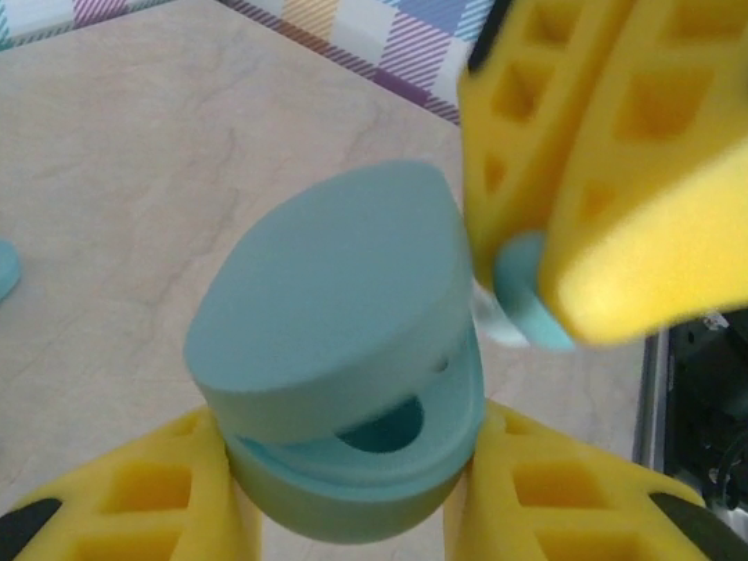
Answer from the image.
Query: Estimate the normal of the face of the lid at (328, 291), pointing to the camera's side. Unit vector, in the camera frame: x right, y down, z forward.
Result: x=-0.31, y=-0.69, z=-0.65
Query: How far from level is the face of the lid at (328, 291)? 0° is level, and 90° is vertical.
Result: 35 deg
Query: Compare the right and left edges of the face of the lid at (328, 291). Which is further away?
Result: the left edge
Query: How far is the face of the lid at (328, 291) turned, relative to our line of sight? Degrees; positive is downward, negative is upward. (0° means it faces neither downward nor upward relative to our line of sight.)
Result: -47
